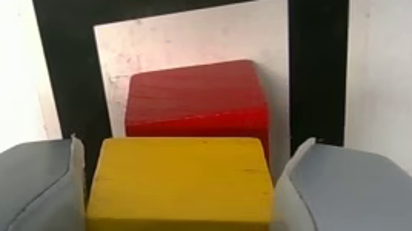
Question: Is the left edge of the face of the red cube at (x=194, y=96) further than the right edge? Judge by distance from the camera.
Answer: Yes.

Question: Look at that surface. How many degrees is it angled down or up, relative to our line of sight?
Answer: Up by 69°.

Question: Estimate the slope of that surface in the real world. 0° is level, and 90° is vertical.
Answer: 88°.

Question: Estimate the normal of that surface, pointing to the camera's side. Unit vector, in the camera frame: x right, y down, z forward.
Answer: (-0.08, -0.92, -0.38)

